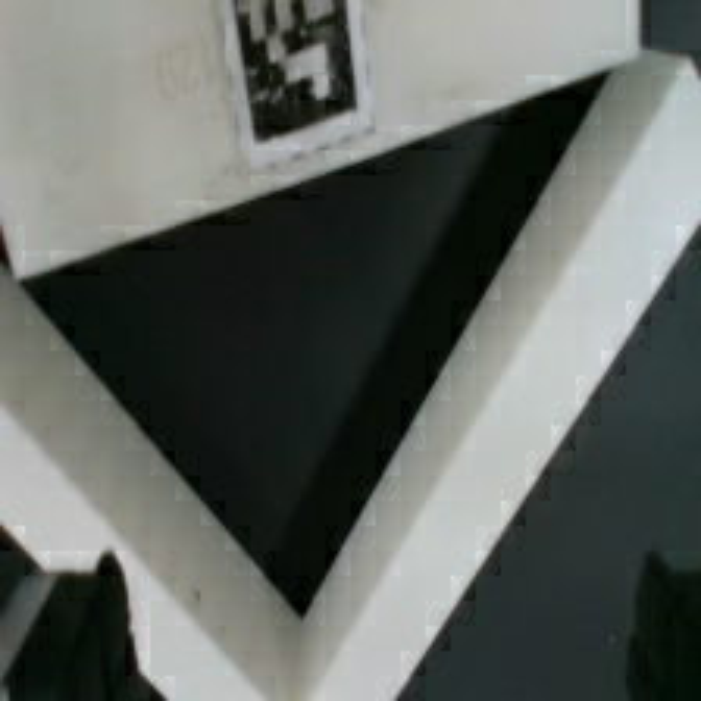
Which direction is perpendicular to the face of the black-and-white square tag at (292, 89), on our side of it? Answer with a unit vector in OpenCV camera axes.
x=-0.02, y=0.36, z=-0.93
